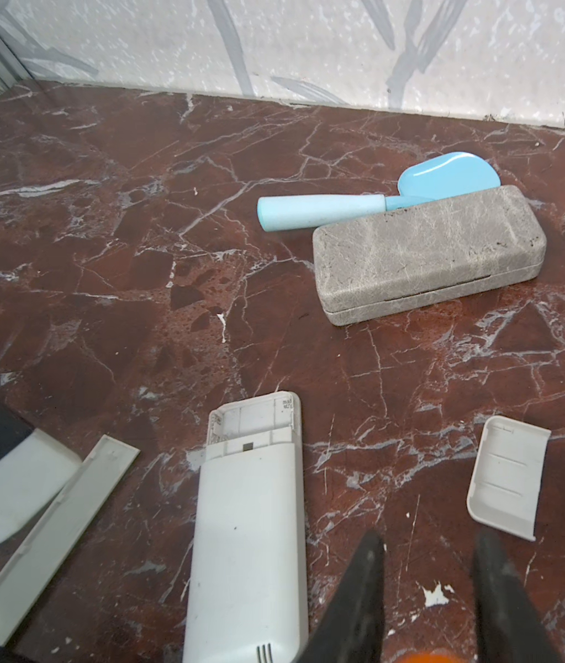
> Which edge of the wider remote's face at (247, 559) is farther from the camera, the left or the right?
left
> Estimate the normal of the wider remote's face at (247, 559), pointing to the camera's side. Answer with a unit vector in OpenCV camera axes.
x=-0.37, y=-0.54, z=-0.76
